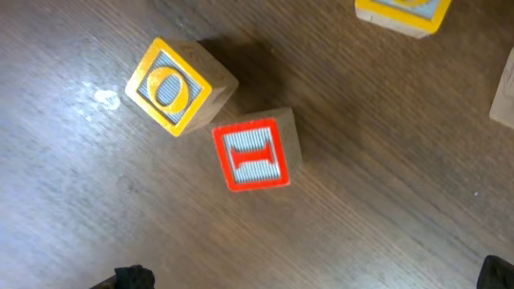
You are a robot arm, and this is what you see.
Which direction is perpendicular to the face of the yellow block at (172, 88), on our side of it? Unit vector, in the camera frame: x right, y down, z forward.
x=-0.32, y=0.24, z=-0.92
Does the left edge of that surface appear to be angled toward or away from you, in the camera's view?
Away from me.
